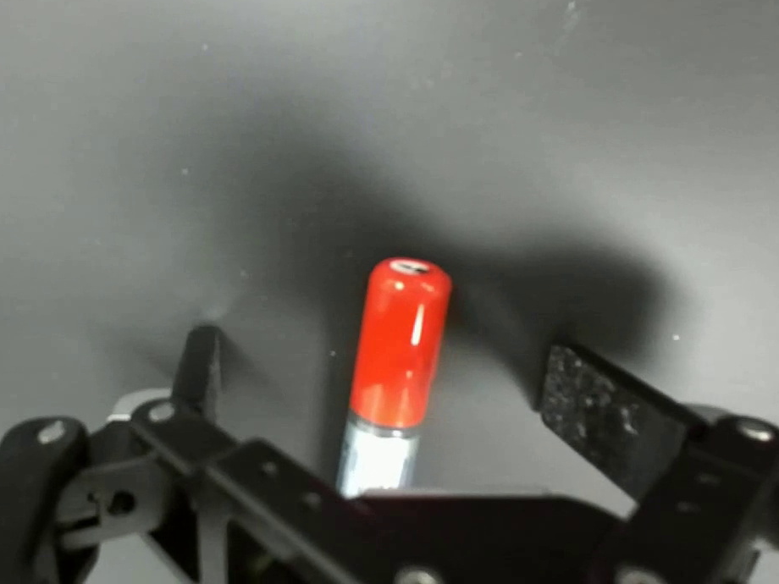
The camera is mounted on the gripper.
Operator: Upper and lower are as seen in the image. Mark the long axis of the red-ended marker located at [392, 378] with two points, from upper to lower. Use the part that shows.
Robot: [413, 259] and [370, 502]
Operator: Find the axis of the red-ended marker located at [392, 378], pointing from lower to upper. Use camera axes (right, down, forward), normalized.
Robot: [0.16, -0.96, -0.24]
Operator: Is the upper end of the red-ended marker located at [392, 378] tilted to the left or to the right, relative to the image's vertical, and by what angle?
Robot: To the right by 10°
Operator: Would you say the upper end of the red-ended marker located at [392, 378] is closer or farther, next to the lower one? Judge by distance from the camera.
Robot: Closer
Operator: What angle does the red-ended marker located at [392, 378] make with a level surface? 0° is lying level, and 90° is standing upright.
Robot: 5°
